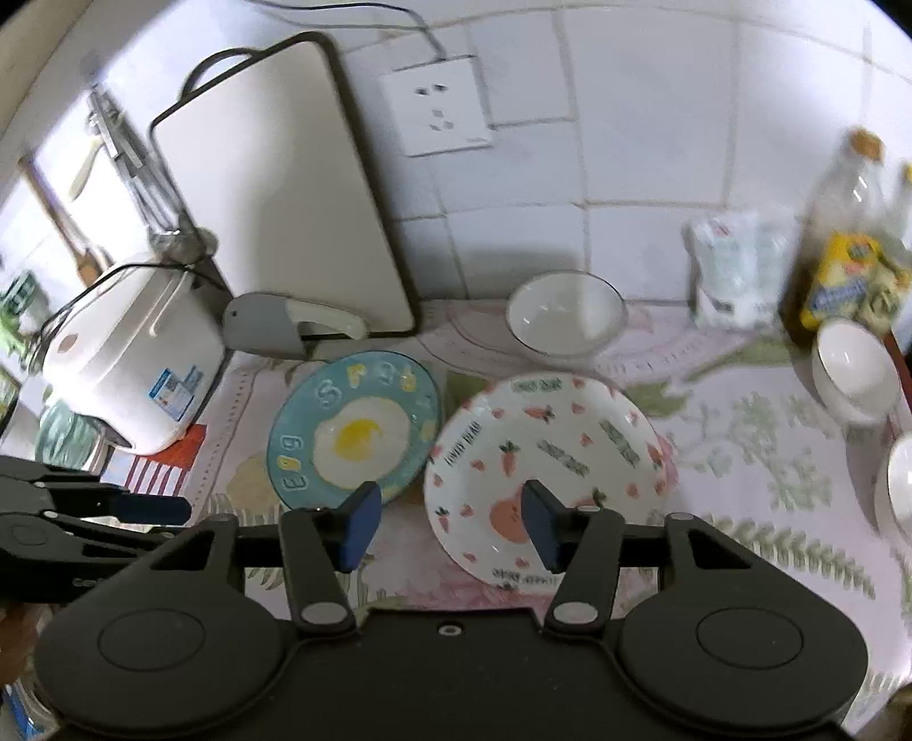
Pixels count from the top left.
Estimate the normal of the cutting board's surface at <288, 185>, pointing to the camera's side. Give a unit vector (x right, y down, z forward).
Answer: (-0.22, 0.71, -0.66)
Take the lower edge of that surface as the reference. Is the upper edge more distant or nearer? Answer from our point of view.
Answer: nearer
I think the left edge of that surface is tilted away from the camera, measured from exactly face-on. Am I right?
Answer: yes
